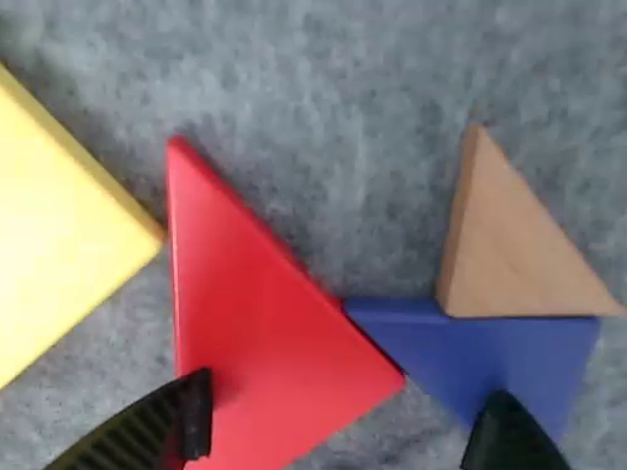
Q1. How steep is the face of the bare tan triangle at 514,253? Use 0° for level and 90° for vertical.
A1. 4°

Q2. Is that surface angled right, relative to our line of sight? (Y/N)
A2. Y

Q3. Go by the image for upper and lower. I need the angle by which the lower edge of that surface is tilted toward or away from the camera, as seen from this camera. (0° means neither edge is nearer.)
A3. 19° away

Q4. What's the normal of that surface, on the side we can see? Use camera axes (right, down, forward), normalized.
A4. [0.08, 0.26, -0.96]

